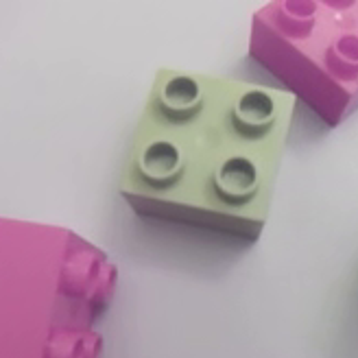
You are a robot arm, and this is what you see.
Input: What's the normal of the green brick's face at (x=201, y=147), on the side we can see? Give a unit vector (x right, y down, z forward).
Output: (-0.09, -0.27, -0.96)
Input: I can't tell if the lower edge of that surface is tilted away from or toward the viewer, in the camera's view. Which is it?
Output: Toward the viewer.
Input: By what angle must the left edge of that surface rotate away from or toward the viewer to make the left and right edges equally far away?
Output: Turn it toward the viewer by 2°.
